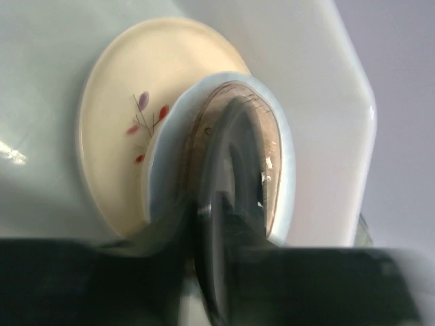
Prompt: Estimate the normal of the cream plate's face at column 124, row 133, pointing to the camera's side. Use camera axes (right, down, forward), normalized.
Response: (0.77, -0.01, -0.64)

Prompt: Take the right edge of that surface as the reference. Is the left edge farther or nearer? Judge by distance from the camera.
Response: nearer

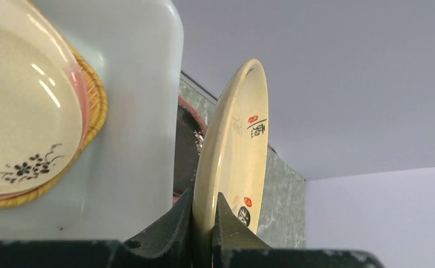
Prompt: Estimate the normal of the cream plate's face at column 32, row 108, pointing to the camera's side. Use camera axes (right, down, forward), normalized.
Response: (0.78, -0.19, -0.60)

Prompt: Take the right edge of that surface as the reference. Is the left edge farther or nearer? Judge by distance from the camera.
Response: nearer

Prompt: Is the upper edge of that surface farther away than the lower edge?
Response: yes

